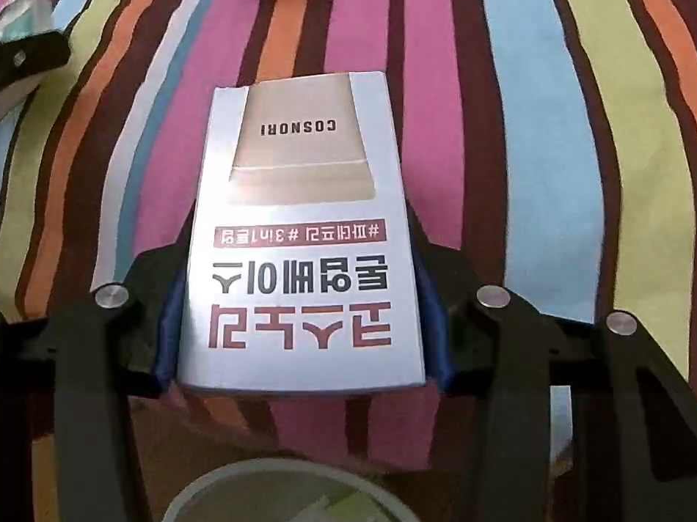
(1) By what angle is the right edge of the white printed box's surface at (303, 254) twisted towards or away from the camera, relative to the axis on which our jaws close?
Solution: towards the camera by 7°
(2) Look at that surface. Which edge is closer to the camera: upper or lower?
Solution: the lower edge
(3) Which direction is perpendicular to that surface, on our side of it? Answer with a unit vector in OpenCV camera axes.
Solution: [-0.03, -0.33, -0.94]
